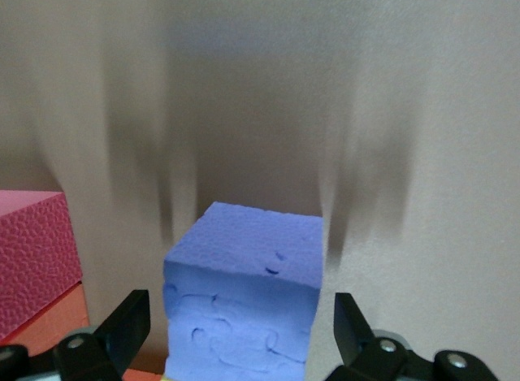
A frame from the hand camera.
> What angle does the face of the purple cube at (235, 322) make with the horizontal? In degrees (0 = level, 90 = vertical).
1°.
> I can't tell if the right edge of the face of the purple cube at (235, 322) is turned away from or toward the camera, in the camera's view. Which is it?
Toward the camera.
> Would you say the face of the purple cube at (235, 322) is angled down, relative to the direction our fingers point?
Yes.
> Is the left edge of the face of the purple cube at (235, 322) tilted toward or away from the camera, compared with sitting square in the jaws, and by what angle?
10° away from the camera.
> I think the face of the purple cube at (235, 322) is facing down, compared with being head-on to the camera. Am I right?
Yes.
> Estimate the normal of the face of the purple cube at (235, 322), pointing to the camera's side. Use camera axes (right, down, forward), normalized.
(-0.18, 0.28, -0.94)
